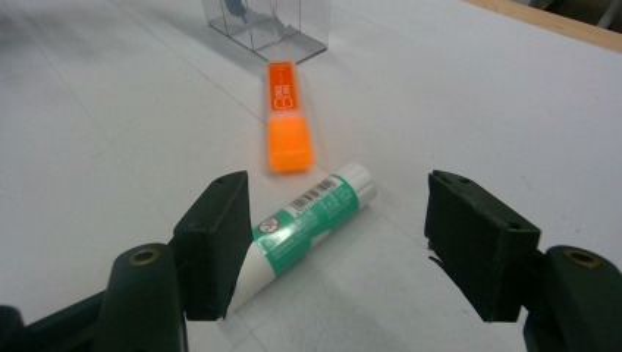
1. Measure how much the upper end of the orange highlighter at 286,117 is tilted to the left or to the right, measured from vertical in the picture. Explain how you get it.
Ends: upper 280,61; lower 291,170
Result: left by 6 degrees
